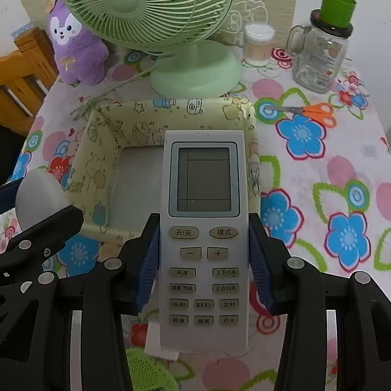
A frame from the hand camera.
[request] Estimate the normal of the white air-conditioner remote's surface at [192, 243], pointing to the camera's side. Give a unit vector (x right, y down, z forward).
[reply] [-0.06, -0.20, -0.98]
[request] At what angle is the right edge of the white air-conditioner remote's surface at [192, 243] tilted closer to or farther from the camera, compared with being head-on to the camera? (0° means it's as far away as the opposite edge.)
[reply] Closer by 4 degrees.
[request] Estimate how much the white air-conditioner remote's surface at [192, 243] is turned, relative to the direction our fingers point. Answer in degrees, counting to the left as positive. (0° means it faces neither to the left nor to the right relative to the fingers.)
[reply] 2
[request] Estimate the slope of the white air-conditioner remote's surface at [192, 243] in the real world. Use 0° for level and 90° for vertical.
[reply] 8 degrees.
